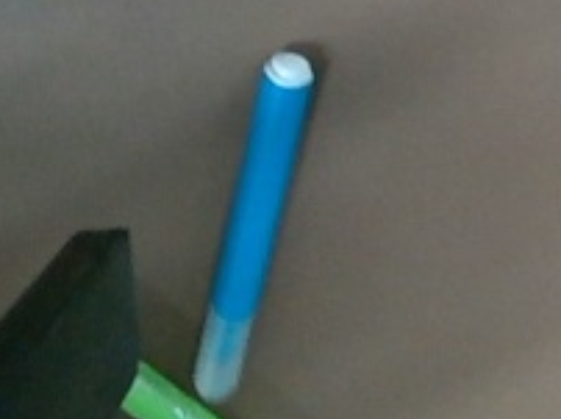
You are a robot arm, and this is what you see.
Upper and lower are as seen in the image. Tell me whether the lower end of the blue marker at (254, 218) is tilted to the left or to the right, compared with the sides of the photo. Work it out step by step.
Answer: Ends: lower (211, 401); upper (293, 53)
Result: to the left
